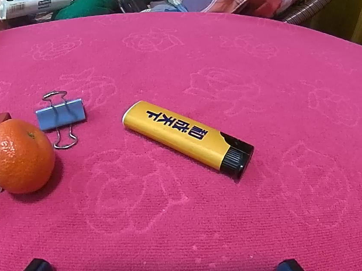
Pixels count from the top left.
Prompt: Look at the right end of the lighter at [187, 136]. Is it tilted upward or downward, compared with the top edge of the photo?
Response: Down

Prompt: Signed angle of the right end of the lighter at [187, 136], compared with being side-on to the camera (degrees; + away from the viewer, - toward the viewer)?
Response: -20

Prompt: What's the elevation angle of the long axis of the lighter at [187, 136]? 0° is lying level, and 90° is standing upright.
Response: 1 deg

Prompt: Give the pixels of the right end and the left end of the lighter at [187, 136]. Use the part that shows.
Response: [247, 164] and [125, 111]

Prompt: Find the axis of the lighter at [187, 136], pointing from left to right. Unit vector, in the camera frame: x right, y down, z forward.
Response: x=0.86, y=0.37, z=-0.34

